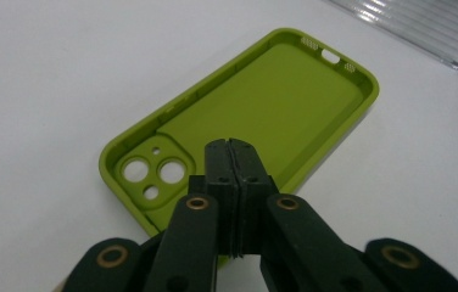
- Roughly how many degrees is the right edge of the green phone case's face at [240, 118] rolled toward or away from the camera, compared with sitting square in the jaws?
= 1° away
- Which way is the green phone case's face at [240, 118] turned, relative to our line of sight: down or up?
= Up
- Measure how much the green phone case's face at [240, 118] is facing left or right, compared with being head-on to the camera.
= 11° right
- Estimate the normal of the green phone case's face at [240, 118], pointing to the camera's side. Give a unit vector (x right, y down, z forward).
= x=0.12, y=-0.48, z=-0.87
